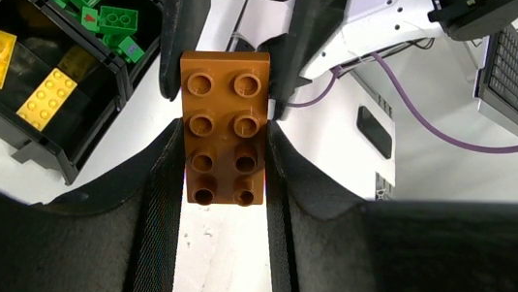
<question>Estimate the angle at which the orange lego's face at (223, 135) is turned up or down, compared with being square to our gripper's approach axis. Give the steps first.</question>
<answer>Normal (right, down, forward): [0.05, 0.47, -0.88]
Fingers: [-0.01, -0.87, 0.50]
Result: 32 degrees up</answer>
